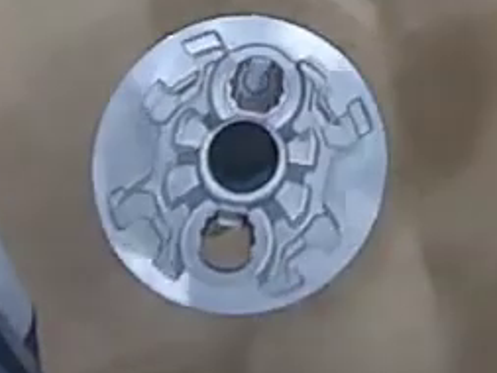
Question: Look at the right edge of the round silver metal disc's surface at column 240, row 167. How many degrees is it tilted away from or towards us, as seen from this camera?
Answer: Towards us by 2 degrees

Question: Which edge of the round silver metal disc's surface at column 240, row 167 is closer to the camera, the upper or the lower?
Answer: The upper edge

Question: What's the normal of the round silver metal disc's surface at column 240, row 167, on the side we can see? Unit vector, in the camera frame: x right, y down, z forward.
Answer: x=-0.03, y=0.18, z=-0.98

